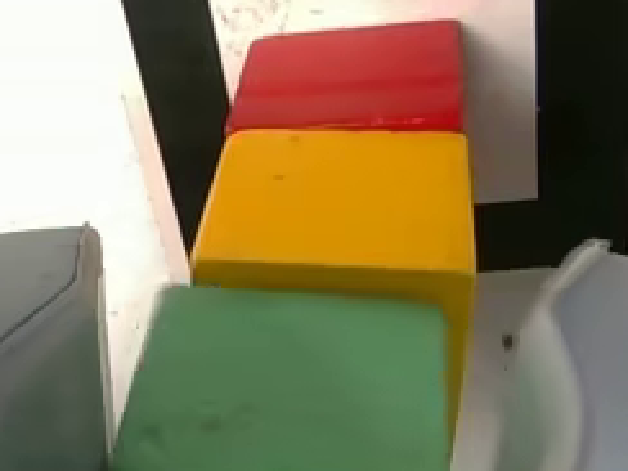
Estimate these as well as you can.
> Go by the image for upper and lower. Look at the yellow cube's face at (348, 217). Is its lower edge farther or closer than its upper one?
closer
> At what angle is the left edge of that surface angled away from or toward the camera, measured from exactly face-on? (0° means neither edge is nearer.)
2 deg away
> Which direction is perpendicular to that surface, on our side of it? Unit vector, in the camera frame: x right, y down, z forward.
(-0.03, -0.83, -0.56)
